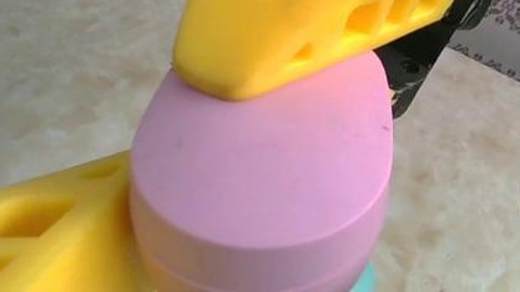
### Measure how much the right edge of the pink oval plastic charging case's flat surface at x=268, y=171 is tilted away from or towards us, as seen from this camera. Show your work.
Normal (right, down, forward): [0.00, -0.65, -0.76]
Result: away by 1°

